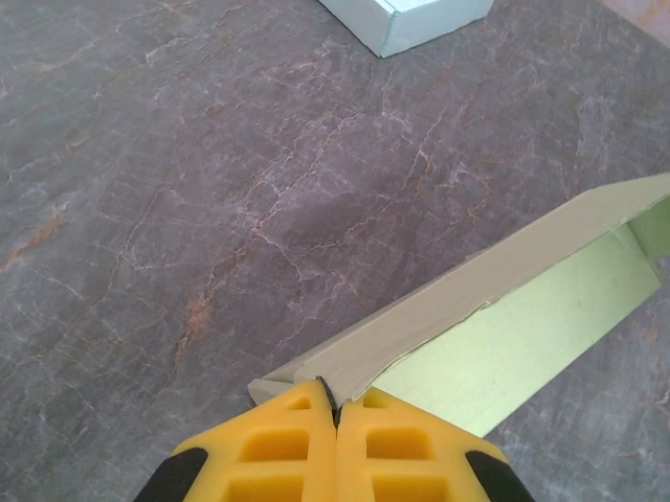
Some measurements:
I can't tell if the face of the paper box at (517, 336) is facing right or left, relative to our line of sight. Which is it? Right.
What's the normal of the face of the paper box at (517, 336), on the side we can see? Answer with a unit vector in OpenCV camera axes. x=0.33, y=-0.13, z=-0.93
